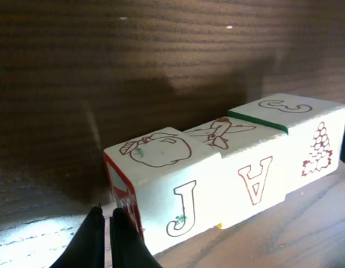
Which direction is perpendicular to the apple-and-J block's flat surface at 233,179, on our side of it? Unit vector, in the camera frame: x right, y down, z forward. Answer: [0.54, 0.27, -0.79]
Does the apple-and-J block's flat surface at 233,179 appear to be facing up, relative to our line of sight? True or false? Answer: false
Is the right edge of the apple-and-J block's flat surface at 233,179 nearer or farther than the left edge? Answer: farther
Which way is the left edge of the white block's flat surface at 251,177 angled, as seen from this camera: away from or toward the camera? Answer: toward the camera
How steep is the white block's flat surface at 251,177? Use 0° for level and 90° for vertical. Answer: 7°
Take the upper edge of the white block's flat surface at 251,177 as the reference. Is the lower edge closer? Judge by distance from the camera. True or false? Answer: false
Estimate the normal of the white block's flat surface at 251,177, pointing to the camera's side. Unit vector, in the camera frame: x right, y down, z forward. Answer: [0.55, 0.27, -0.79]
